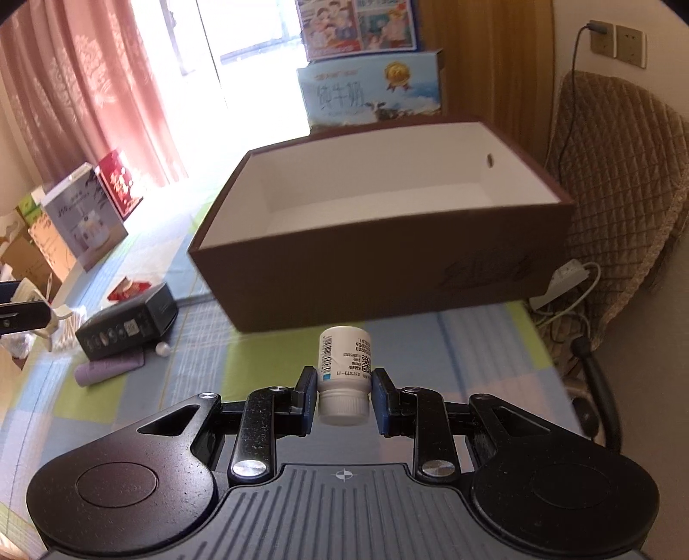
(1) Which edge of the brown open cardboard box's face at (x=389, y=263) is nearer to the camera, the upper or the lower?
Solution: Upper.
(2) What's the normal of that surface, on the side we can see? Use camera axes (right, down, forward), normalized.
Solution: x=0.00, y=0.71, z=-0.70
